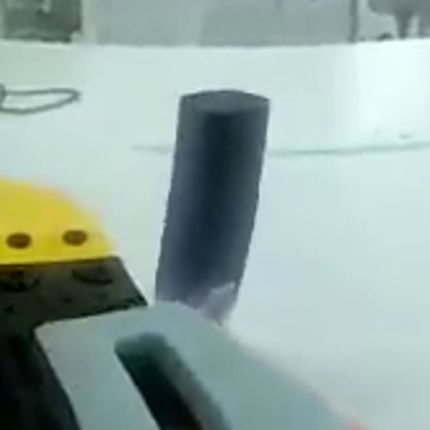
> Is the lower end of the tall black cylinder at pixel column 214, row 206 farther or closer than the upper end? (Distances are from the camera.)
Farther
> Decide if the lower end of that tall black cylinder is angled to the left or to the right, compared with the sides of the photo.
Left
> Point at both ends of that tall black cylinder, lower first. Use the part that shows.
column 190, row 318 and column 228, row 91
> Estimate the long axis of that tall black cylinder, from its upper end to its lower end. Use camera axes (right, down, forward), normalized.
x=-0.10, y=0.90, z=0.42
